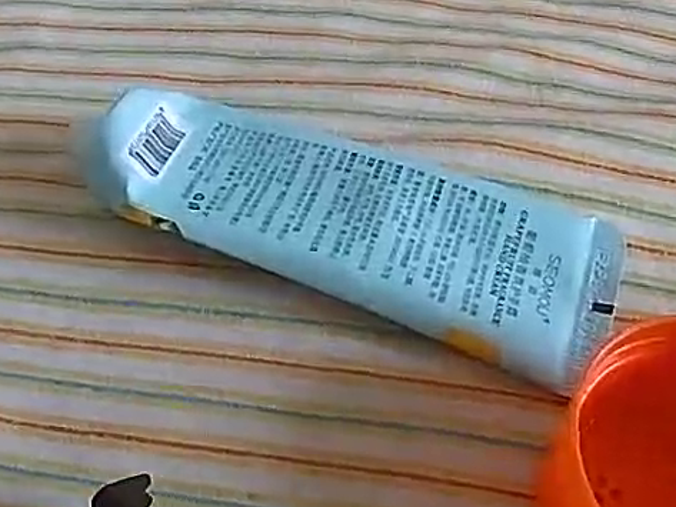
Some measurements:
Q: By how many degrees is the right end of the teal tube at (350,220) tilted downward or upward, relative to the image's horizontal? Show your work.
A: Ends: right (610,327); left (83,126)
Result: 21° downward.
